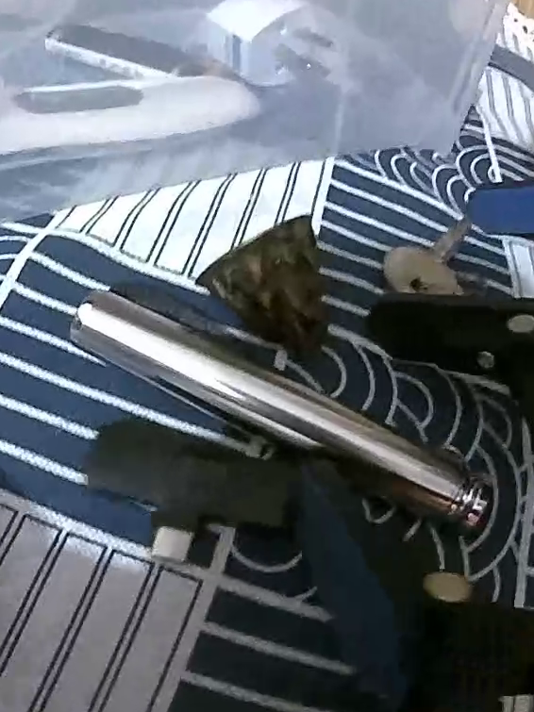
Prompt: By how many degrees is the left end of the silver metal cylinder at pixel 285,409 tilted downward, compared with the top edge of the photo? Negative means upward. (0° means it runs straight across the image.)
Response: -27

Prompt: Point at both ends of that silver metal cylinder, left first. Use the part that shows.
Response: 79,306 and 488,511

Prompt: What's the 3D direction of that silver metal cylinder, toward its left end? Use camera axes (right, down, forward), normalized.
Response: (-0.90, -0.44, 0.04)

